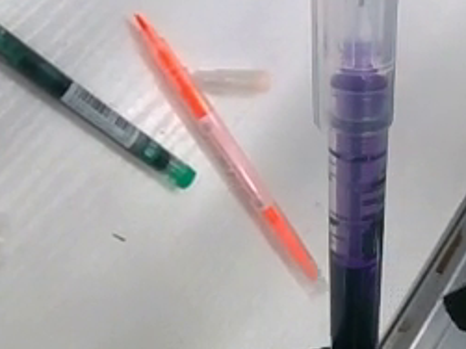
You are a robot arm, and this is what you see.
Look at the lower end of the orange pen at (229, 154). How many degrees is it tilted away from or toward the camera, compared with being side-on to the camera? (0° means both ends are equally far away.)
18° away from the camera
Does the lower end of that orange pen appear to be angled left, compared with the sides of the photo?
no
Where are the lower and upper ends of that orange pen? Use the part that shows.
(314, 281) and (136, 14)
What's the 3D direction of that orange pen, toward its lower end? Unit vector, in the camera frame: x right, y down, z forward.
[0.53, 0.79, 0.32]
